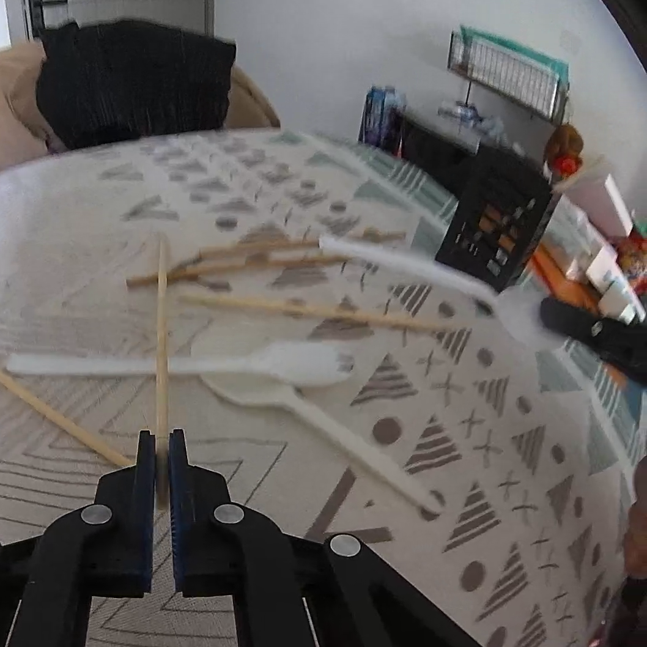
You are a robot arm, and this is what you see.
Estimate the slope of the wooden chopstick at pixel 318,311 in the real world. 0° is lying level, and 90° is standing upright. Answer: 0 degrees
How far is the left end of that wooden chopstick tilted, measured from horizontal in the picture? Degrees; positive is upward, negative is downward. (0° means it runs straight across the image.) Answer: 7
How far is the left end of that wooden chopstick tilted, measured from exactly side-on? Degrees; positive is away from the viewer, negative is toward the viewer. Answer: -21
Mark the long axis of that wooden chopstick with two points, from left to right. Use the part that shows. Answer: 176,297 and 455,330
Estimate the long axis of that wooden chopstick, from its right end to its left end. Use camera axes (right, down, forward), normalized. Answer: (-0.94, -0.10, -0.32)
